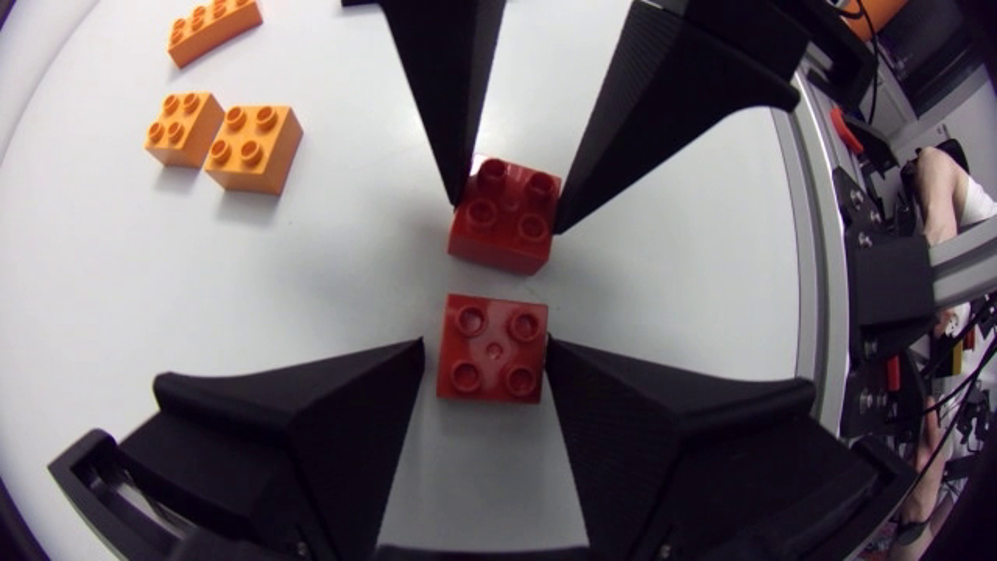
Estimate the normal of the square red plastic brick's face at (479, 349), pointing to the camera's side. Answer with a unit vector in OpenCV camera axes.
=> x=0.16, y=-0.17, z=-0.97
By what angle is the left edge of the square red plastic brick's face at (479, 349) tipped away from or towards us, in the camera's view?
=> towards by 6°
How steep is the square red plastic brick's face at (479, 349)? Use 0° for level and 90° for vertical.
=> 2°
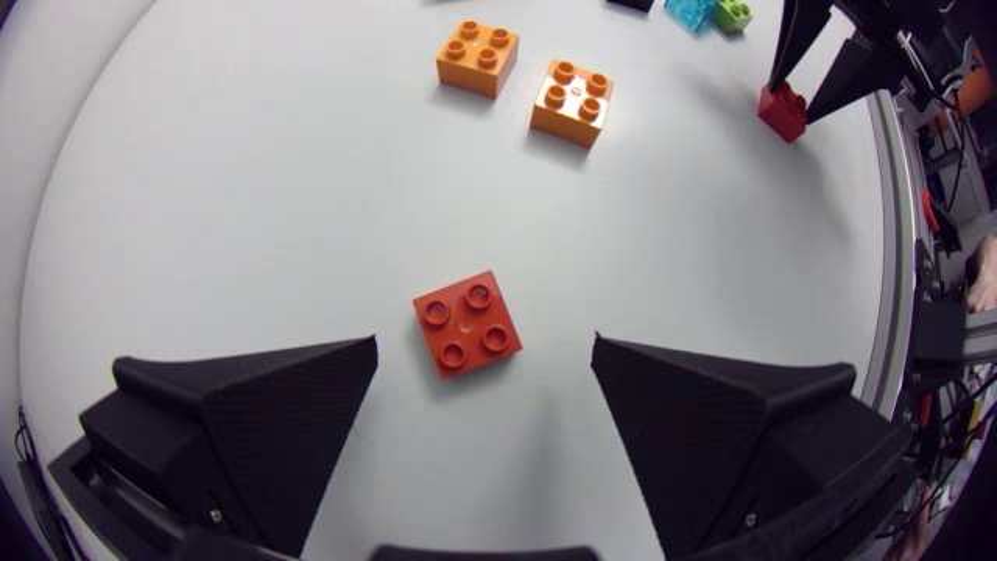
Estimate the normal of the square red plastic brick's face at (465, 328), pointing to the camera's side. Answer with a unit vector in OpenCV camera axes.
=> x=0.06, y=-0.14, z=-0.99
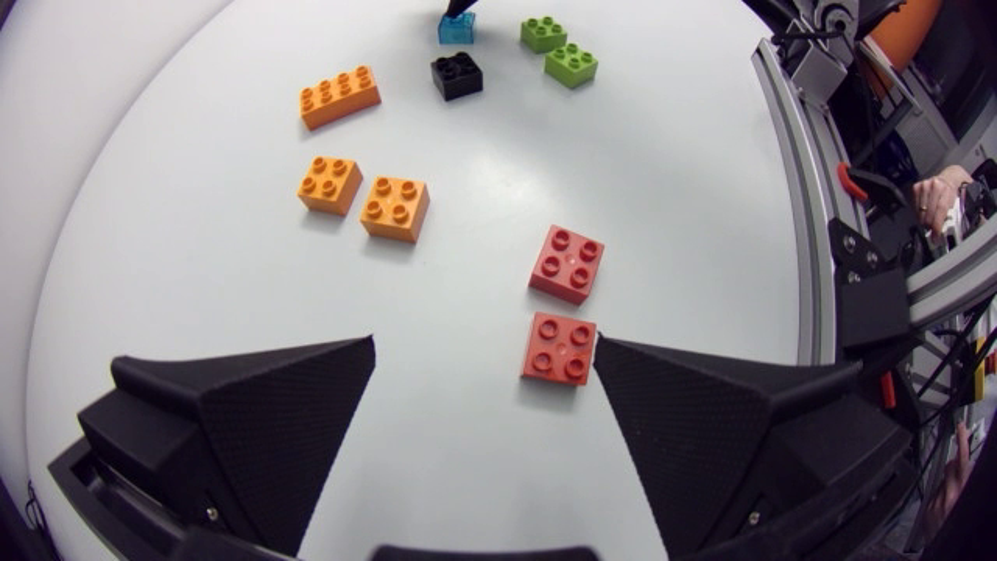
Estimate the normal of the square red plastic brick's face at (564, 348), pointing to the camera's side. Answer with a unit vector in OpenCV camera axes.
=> x=0.08, y=-0.33, z=-0.94
